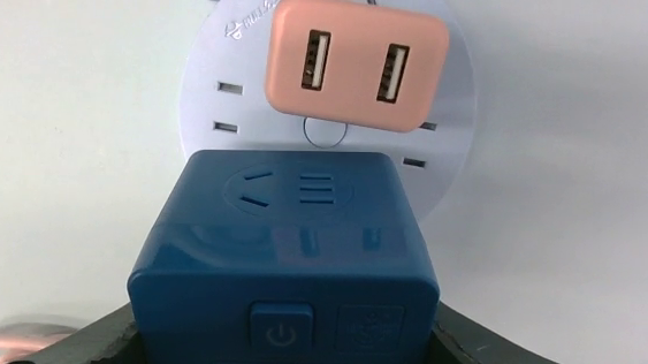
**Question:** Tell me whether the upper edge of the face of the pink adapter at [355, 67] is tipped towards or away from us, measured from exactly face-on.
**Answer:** towards us

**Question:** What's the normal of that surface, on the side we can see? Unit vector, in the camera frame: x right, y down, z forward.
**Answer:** [0.04, 0.37, -0.93]

